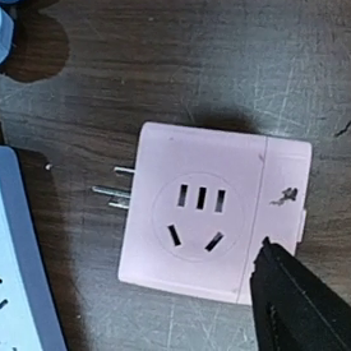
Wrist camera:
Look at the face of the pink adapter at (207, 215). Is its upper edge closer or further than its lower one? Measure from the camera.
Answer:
Closer.
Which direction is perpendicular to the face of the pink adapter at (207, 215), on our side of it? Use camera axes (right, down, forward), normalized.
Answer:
(-0.16, 0.09, -0.98)
